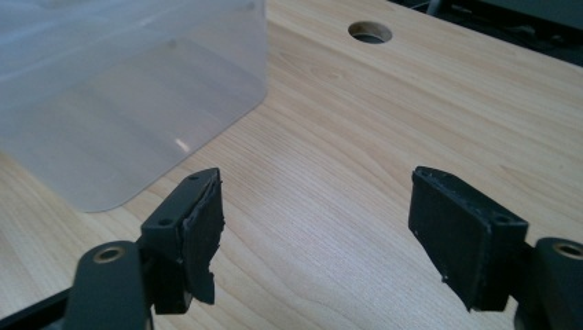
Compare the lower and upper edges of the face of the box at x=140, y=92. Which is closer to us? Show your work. Normal (right, down, forward): [0.76, 0.51, -0.41]
Result: The upper edge
